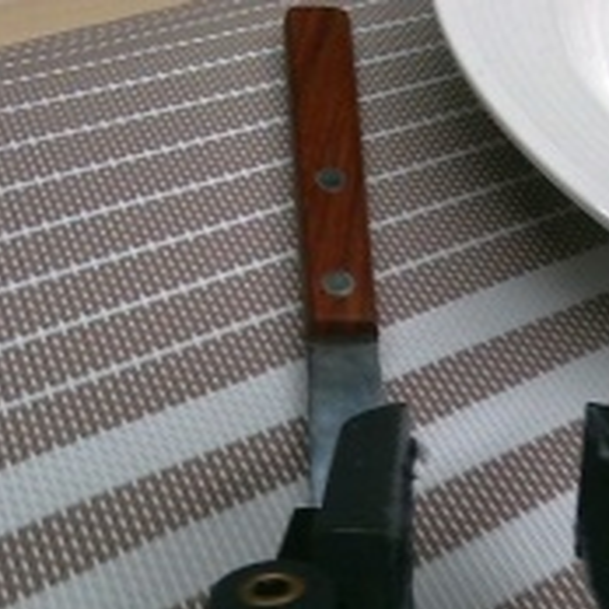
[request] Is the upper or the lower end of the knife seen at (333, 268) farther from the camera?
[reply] Upper.
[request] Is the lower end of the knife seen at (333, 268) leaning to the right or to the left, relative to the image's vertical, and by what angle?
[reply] Right by 2 degrees.
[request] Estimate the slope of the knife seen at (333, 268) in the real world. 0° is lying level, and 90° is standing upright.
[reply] 4 degrees.
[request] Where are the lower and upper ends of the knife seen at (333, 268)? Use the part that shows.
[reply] (342, 501) and (323, 8)
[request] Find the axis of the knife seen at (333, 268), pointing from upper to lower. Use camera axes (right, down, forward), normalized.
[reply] (0.00, 0.82, -0.57)
